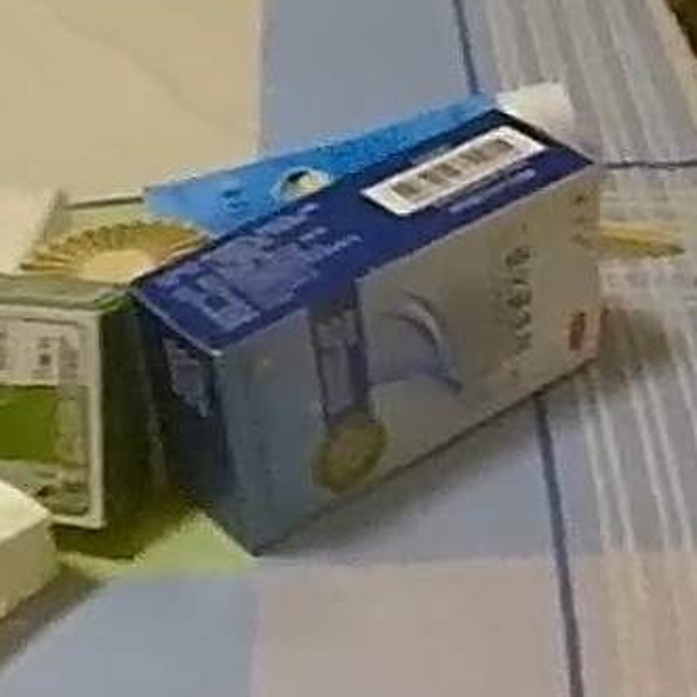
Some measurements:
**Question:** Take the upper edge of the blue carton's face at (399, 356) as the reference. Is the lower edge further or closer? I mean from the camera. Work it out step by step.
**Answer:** Normal (right, down, forward): (0.60, 0.44, -0.67)
Result: further

